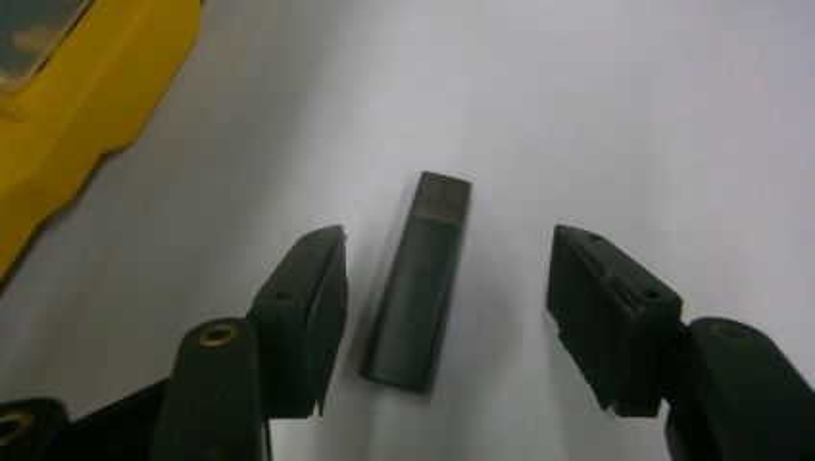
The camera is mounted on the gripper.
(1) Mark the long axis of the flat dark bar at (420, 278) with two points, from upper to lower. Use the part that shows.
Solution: (445, 175) and (394, 386)
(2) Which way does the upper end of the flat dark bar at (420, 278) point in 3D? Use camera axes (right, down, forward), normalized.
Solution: (0.24, -0.90, 0.36)
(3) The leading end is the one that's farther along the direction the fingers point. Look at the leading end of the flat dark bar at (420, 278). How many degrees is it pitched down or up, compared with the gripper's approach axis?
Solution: up by 51°
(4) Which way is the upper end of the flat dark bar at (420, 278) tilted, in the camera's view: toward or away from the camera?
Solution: away
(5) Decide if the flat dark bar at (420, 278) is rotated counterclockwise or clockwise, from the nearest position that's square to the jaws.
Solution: clockwise
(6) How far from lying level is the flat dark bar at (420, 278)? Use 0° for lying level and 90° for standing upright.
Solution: 1°
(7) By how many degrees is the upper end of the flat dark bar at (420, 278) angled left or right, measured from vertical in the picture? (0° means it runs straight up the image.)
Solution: right by 14°
